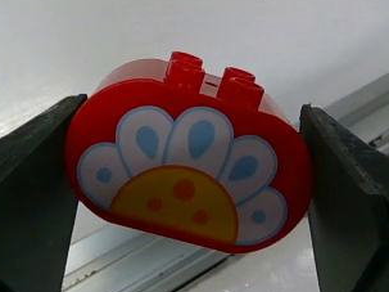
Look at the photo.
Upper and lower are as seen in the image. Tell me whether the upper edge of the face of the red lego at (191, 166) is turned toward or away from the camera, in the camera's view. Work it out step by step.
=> Normal (right, down, forward): [-0.06, 0.44, -0.90]
Result: toward the camera
